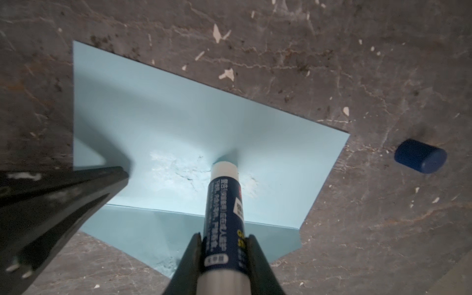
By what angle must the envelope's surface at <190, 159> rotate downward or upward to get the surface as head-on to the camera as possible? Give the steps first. Normal (right, down, forward): [0.22, 0.37, -0.90]
Result: Turn it up by 25°.
